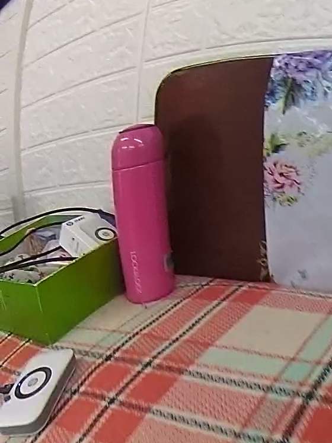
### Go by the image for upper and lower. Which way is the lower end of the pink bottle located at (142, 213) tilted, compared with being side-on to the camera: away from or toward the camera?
away from the camera

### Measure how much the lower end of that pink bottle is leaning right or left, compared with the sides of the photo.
4° right

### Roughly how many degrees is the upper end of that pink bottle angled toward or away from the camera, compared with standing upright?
4° away from the camera

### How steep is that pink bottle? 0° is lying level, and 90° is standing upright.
85°

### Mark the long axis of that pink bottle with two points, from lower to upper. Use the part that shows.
(152, 301) and (140, 124)

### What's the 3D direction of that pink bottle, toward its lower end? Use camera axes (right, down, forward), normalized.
(0.13, 0.98, 0.18)

